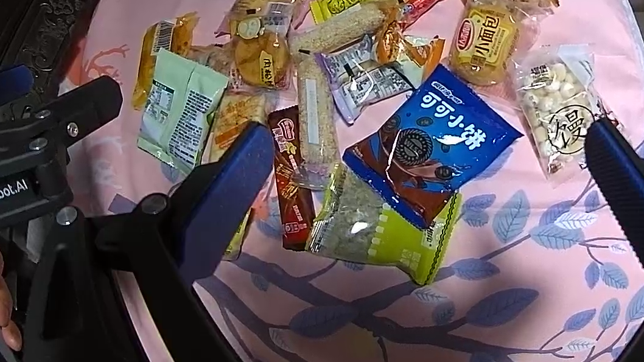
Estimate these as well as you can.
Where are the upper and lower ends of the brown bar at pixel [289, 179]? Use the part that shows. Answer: [281, 106] and [301, 251]
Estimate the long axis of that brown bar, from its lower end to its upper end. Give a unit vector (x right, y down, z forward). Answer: [-0.14, -0.95, 0.27]
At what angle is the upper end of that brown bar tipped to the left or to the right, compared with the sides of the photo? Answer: 8° to the left
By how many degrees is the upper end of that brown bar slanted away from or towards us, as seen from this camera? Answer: 17° away from us
